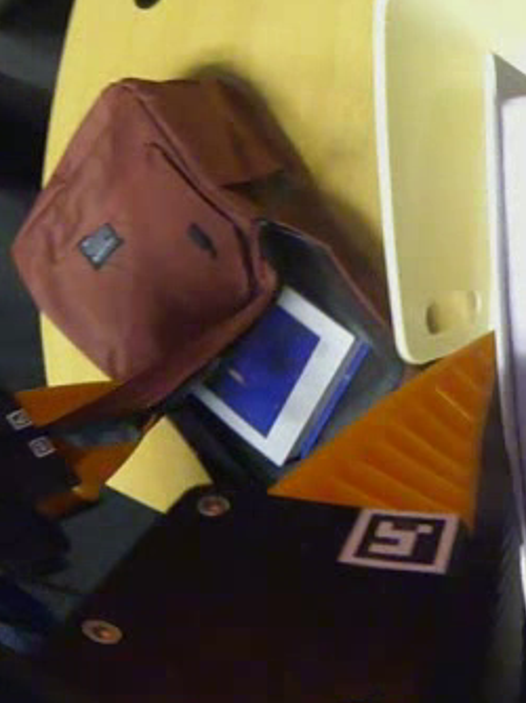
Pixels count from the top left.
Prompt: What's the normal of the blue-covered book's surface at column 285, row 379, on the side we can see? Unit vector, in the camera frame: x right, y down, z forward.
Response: [-0.67, 0.23, -0.71]

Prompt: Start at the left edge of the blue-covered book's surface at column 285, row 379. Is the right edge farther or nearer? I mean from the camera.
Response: Nearer

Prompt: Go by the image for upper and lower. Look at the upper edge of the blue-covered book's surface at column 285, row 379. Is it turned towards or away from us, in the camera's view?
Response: Towards us

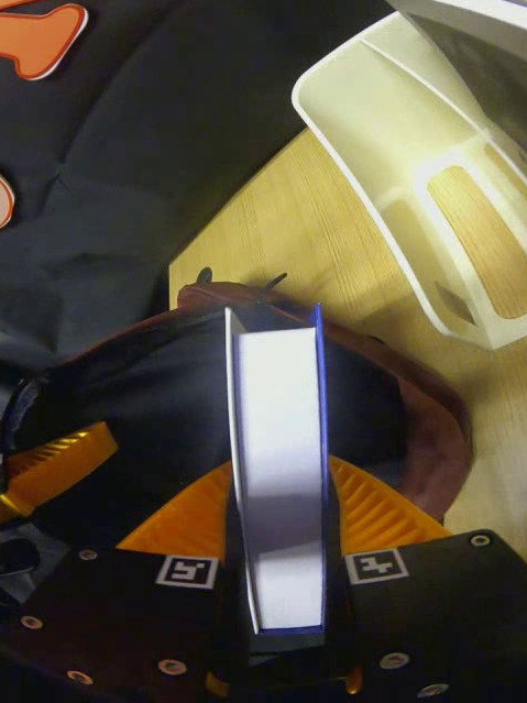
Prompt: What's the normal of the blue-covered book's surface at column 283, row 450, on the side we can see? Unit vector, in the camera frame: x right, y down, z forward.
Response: [-0.06, -0.15, -0.99]

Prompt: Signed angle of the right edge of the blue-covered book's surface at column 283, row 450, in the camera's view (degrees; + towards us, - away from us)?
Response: 0

